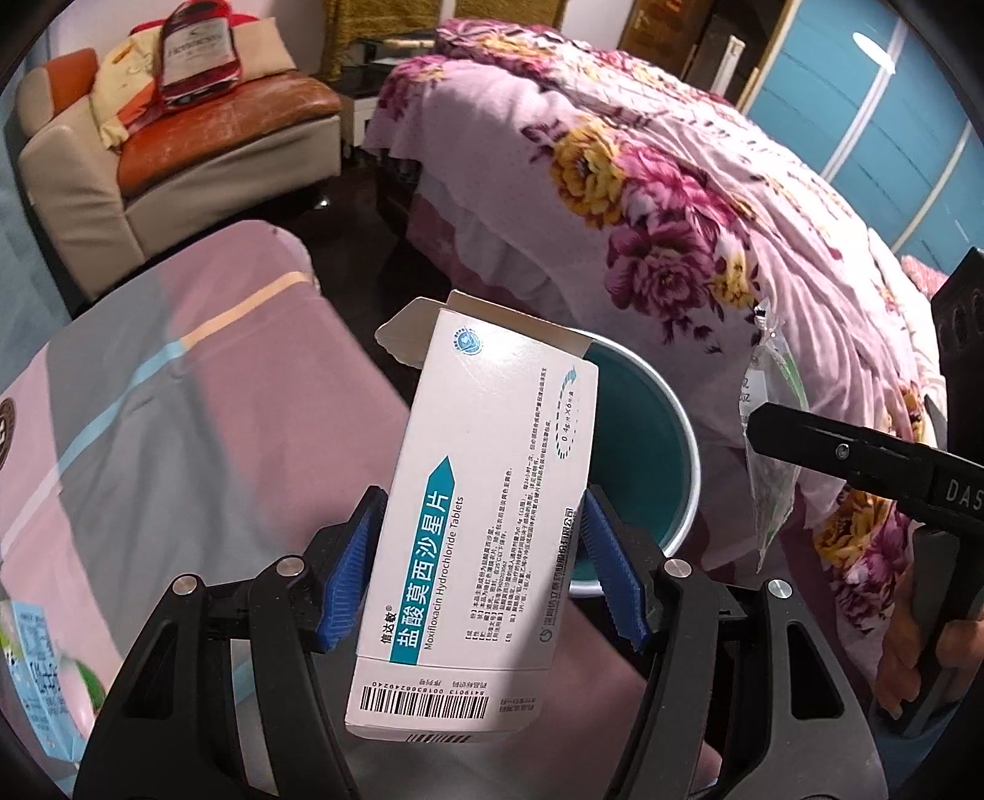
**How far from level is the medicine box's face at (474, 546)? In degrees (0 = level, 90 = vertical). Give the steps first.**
Normal (right, down, forward): (0.37, -0.29, -0.88)
Up: (0.21, -0.48, -0.85)
Result: 14 deg

